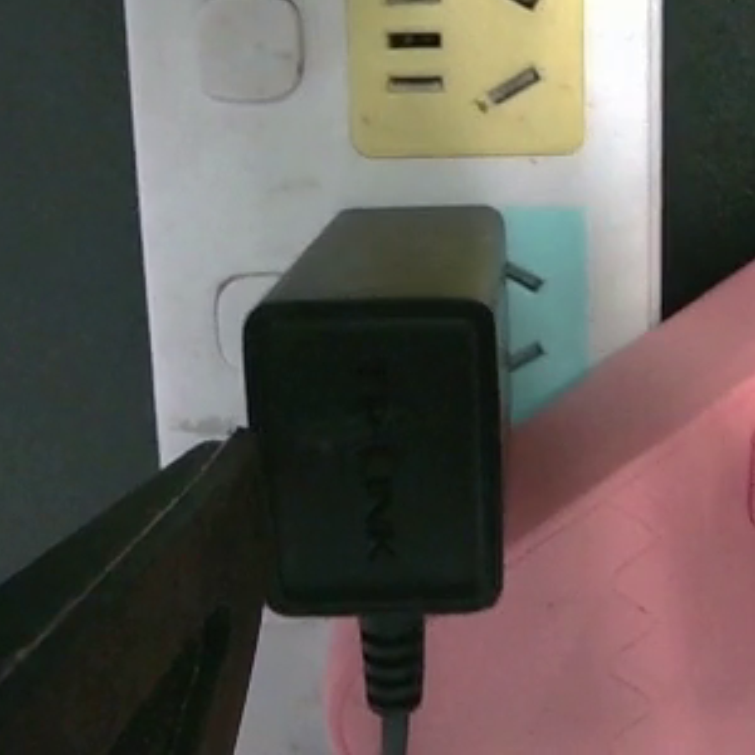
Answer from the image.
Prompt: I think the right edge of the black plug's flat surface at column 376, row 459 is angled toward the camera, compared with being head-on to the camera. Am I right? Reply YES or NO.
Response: YES

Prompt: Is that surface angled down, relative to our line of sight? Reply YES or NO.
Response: YES

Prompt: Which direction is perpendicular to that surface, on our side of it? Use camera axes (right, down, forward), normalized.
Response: [-0.16, 0.38, -0.91]

